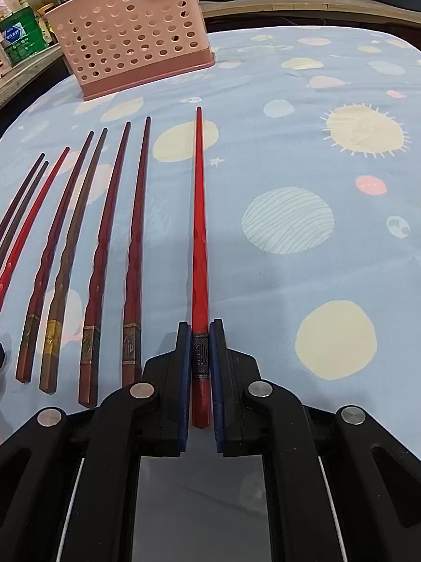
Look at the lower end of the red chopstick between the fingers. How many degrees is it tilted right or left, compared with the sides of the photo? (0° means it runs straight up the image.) right by 1 deg
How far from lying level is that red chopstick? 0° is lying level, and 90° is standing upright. 3 deg
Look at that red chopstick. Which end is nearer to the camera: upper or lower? lower
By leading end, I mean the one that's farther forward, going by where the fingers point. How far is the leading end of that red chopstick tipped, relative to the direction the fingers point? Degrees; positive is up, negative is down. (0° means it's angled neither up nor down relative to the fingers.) 38
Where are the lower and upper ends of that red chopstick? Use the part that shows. (x=201, y=428) and (x=198, y=107)
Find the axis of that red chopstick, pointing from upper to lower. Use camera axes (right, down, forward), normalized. [0.03, 0.84, -0.55]
